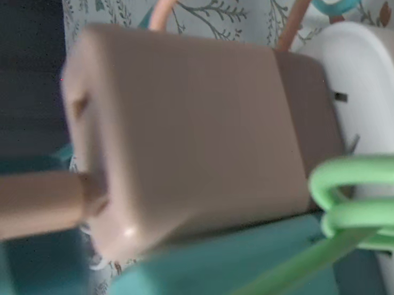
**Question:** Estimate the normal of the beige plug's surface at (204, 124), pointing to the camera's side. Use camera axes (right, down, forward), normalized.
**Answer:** [0.28, -0.34, -0.90]

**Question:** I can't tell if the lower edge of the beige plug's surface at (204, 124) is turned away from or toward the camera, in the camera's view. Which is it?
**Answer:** toward

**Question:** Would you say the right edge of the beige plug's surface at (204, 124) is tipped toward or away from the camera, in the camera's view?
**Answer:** away

